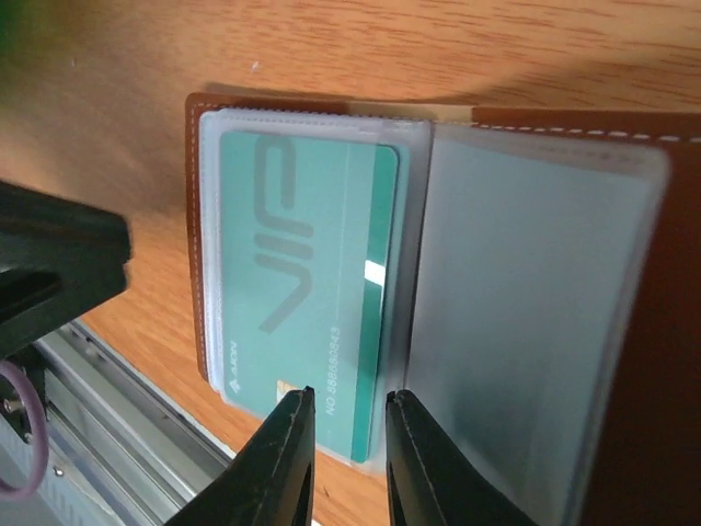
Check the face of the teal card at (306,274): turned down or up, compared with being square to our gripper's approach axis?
up
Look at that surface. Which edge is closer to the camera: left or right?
right
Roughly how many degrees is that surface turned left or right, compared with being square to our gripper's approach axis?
left by 31°
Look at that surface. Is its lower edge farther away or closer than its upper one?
farther away
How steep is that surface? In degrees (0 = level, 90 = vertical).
2°
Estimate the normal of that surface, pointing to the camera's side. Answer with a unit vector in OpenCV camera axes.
x=-0.52, y=0.24, z=-0.82
